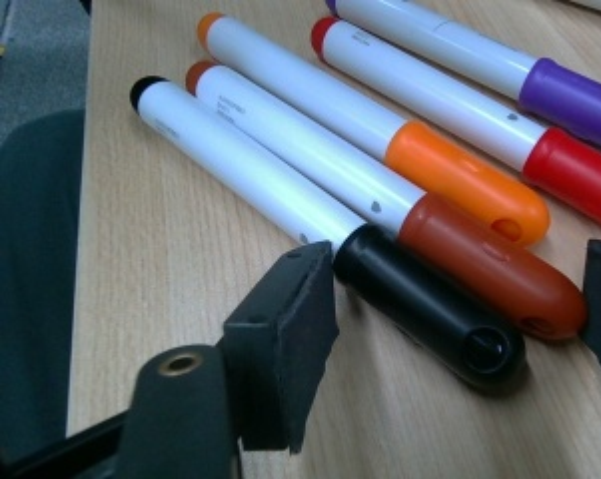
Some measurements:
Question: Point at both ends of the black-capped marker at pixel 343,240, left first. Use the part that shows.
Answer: 136,82 and 522,376

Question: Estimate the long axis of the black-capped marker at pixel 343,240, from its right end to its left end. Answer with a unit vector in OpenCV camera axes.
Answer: x=-0.65, y=-0.54, z=0.53

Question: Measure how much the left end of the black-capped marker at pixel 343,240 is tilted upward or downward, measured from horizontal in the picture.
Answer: 37° upward

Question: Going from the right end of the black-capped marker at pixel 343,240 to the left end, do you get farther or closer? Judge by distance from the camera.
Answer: farther

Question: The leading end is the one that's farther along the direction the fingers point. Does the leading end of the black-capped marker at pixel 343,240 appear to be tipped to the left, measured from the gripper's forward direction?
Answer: yes

